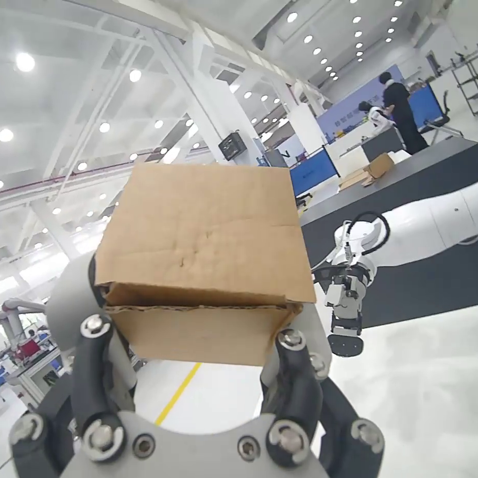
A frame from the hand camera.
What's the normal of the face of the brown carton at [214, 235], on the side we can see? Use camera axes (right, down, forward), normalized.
(0.14, -0.66, -0.74)
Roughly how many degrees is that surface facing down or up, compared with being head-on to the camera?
up by 42°
